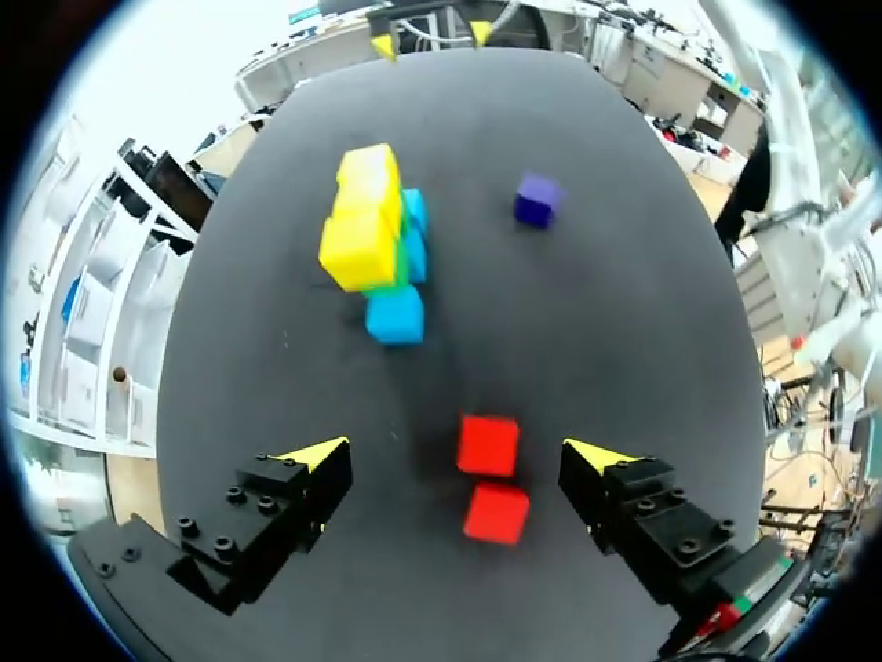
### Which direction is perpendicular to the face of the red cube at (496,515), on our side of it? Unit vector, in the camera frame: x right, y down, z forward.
(-0.12, -0.31, -0.94)

